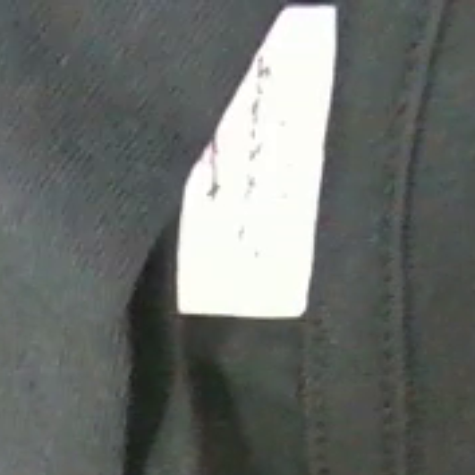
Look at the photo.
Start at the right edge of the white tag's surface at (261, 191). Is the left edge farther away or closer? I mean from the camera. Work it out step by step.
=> Normal (right, down, forward): x=-0.16, y=0.09, z=-0.98
Result: farther away
